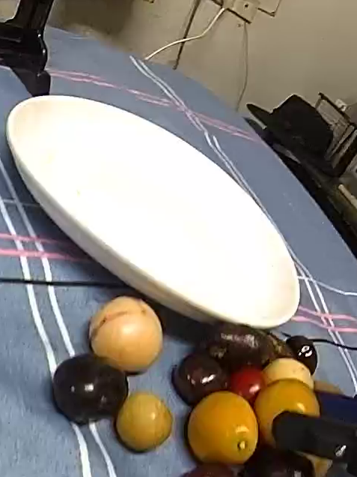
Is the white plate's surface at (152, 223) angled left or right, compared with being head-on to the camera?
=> right
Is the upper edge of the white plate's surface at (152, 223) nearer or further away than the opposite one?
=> further away
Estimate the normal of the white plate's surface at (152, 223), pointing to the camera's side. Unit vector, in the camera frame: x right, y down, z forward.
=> x=0.54, y=-0.69, z=-0.47
